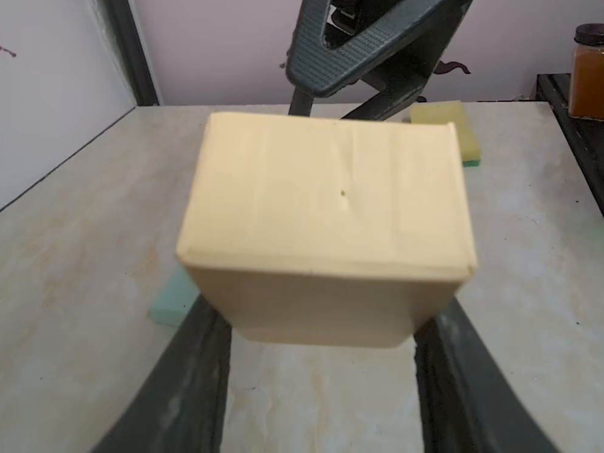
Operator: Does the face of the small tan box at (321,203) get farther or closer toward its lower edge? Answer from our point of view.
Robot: Closer
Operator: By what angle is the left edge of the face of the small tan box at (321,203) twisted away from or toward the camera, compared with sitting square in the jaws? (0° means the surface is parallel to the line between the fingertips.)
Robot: 1 deg away
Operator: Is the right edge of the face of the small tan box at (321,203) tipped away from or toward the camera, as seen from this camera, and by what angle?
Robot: 0 deg
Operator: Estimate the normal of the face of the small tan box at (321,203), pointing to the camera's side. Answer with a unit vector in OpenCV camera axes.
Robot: (-0.05, -0.30, -0.95)
